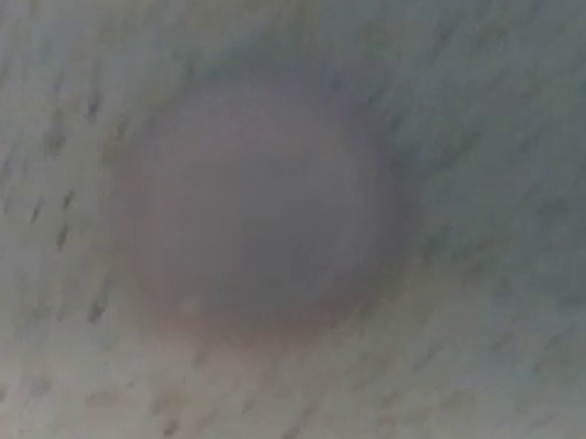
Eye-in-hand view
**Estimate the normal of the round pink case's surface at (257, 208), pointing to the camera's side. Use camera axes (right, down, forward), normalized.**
(-0.02, -0.12, -0.99)

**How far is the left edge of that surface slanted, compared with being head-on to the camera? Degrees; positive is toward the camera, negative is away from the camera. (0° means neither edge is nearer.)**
-3

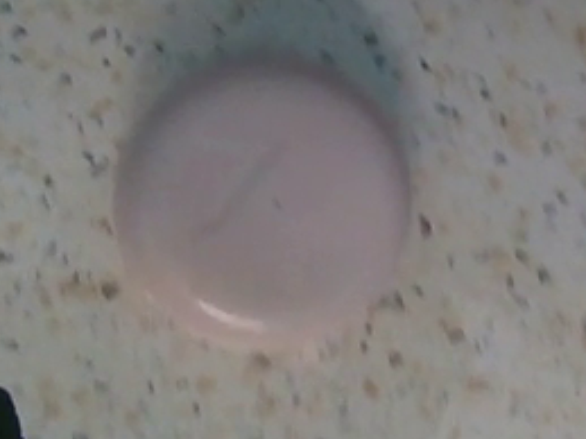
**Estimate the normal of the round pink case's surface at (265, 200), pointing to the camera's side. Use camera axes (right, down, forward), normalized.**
(0.11, -0.01, -0.99)

